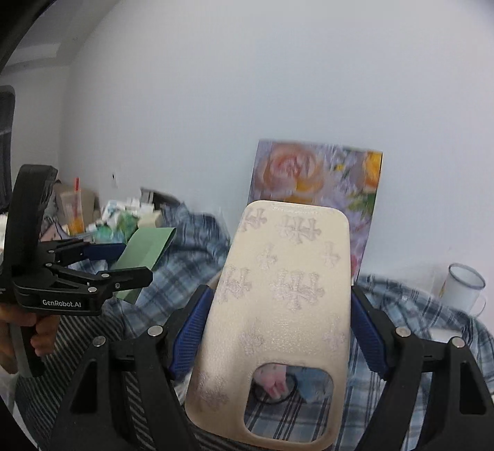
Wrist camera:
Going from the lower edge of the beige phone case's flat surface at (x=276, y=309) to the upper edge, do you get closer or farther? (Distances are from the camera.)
farther
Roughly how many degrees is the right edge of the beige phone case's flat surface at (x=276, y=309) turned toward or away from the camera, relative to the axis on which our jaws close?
1 degree toward
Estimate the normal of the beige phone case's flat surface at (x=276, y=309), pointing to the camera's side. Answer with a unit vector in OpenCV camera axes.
(-0.13, -0.63, -0.76)
